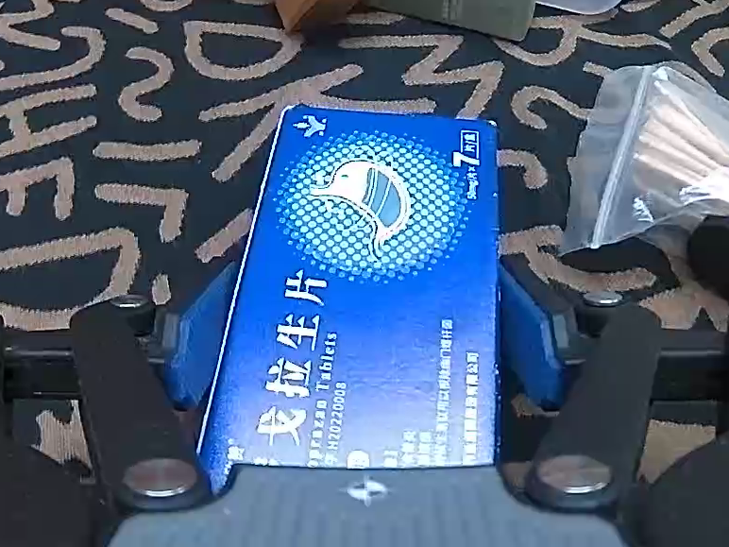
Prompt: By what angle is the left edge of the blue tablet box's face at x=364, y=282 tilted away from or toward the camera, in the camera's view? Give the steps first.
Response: Normal (right, down, forward): [-0.01, -0.54, -0.84]
Result: Away from the camera by 1 degree.

